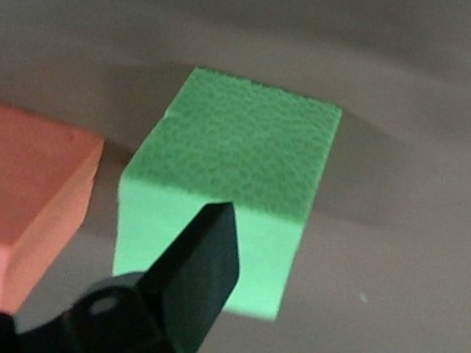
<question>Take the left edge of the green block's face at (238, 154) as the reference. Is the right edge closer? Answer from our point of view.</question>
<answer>no</answer>
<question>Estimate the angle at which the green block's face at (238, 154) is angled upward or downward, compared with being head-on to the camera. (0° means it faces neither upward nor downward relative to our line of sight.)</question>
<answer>43 degrees upward</answer>
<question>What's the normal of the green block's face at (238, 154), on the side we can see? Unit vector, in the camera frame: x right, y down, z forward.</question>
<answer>[0.13, -0.65, -0.75]</answer>
